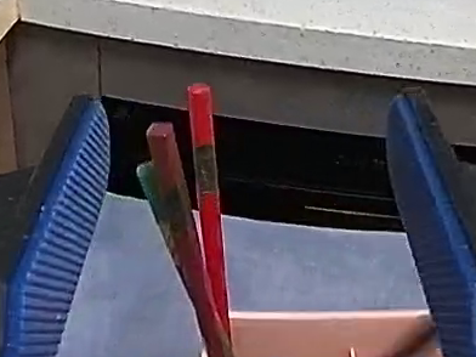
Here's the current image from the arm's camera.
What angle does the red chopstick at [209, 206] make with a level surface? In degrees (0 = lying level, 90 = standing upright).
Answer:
65°.
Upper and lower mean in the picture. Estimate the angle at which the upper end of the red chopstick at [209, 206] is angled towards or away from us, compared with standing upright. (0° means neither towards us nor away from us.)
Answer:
Away from us by 24°.
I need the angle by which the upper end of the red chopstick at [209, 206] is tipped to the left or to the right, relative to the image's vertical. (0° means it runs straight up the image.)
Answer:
To the left by 6°.
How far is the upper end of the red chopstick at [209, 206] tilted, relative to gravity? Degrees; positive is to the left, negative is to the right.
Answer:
10
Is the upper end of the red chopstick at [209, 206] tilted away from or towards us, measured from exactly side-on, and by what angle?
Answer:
Towards us by 22°.
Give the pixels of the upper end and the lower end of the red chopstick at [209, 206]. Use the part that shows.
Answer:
[197, 84] and [222, 327]
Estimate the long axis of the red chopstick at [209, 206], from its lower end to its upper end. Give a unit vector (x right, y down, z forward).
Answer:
[-0.08, -0.94, -0.33]
